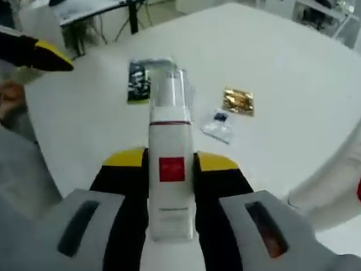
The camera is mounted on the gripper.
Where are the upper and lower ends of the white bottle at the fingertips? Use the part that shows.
<170, 69> and <172, 240>

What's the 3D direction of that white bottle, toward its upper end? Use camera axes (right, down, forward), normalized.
[-0.03, -0.98, 0.19]

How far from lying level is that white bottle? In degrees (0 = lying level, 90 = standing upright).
23 degrees

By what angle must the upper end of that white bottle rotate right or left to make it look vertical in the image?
turn it 1 degree right

